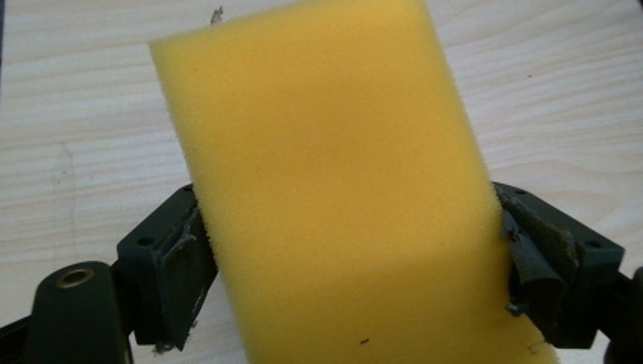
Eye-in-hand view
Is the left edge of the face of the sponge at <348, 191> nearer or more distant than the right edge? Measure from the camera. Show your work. Normal (right, down, forward): x=0.07, y=-0.09, z=-0.99
Result: nearer
